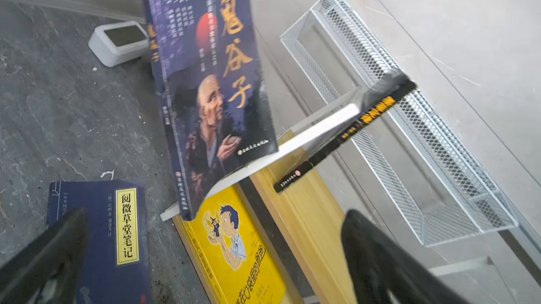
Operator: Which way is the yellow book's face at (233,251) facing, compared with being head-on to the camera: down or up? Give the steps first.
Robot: Normal (right, down, forward): x=0.75, y=-0.44, z=-0.50
Result: Up
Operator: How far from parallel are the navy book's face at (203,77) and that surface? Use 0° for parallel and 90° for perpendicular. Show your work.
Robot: Normal (right, down, forward): x=0.88, y=0.21, z=-0.44
Other normal: x=0.75, y=-0.44, z=-0.50
Result: 39 deg
